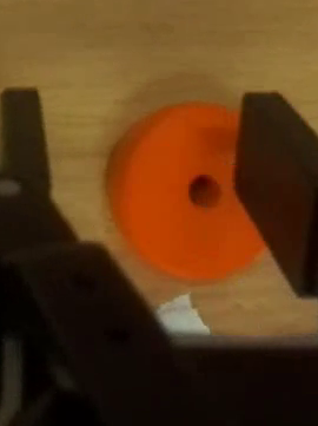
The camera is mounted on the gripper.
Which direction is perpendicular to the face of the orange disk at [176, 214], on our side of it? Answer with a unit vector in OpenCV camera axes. x=0.38, y=0.19, z=-0.90
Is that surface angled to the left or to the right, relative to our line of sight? right
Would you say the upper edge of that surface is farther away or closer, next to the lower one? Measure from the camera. closer
